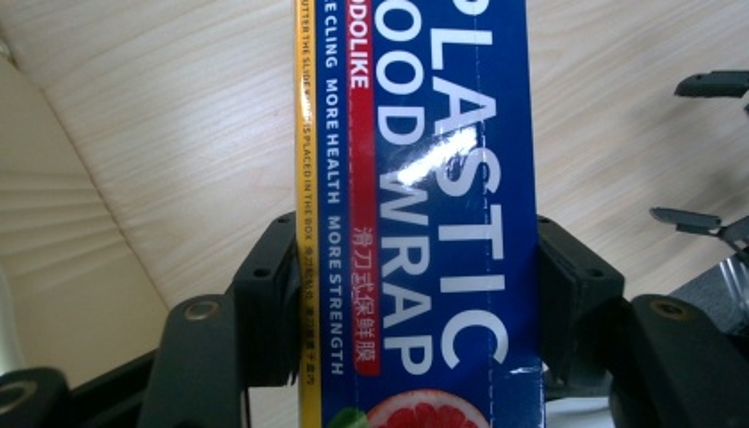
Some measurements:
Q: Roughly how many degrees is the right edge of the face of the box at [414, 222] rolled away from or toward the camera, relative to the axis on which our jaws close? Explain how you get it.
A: Normal (right, down, forward): (0.08, -0.10, -0.99)
Line between the fingertips: (1.00, 0.00, 0.01)
Result: Away from the camera by 4°
